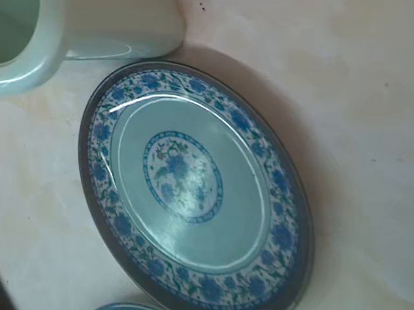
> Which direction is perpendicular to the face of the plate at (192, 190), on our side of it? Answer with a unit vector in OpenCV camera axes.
(-0.39, 0.12, -0.91)
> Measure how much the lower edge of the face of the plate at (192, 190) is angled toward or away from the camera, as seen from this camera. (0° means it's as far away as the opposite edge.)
10° away
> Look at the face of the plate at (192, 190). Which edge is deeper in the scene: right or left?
left
